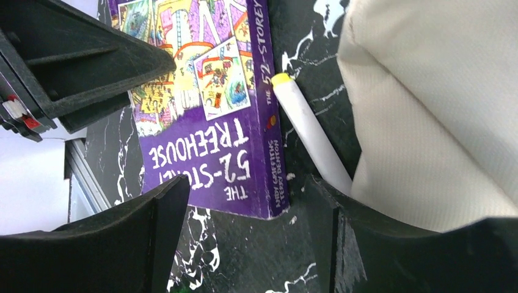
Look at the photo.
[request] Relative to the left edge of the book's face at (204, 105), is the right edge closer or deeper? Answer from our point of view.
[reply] closer
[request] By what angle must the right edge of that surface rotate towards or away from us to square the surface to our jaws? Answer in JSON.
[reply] {"turn": "away", "degrees": 39}
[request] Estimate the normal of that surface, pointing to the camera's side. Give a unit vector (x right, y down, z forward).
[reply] (-0.61, 0.17, -0.77)
